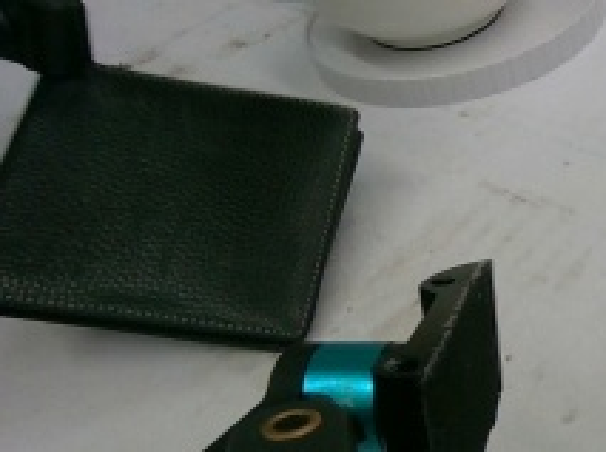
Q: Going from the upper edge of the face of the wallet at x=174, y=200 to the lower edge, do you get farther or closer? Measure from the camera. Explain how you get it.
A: Normal (right, down, forward): x=-0.17, y=-0.38, z=-0.91
Result: closer
